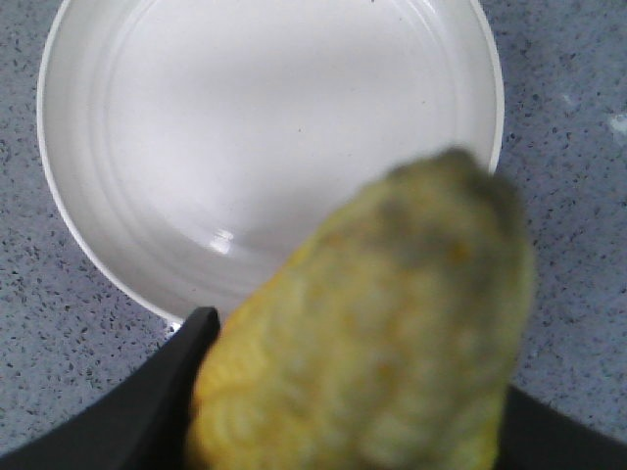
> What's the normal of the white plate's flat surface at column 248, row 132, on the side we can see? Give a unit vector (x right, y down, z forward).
x=0.01, y=0.06, z=-1.00
